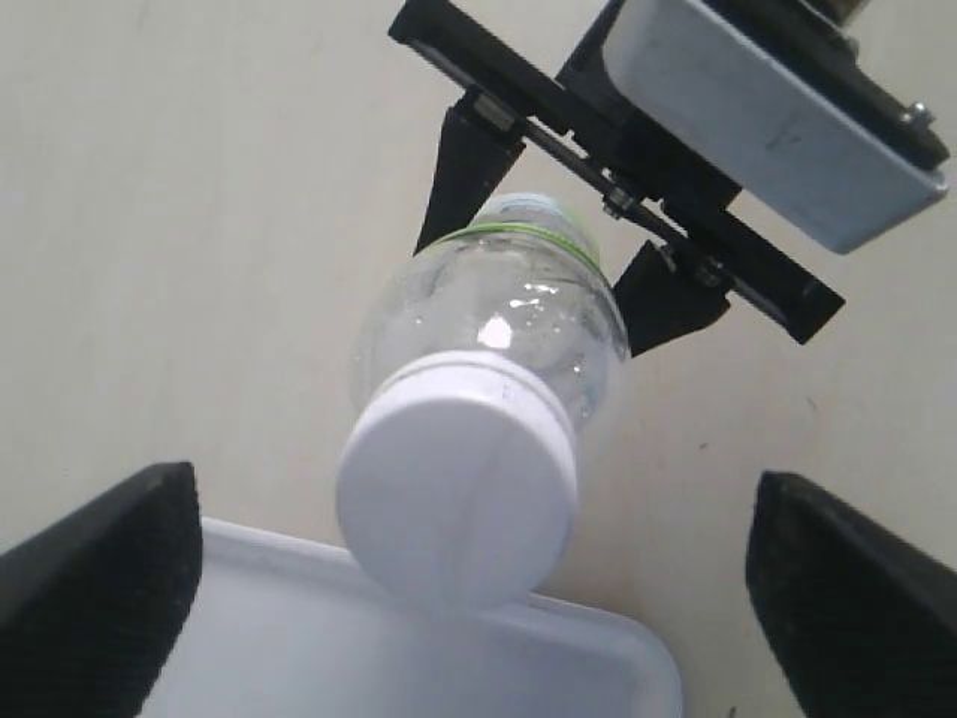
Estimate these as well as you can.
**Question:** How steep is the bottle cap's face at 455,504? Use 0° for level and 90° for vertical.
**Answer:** 23 degrees

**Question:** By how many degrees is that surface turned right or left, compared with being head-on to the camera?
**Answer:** Left by 10 degrees

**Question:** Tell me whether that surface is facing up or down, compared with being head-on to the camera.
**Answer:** Down

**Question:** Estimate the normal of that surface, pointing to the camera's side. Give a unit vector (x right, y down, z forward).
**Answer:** (-0.13, 0.26, -0.96)

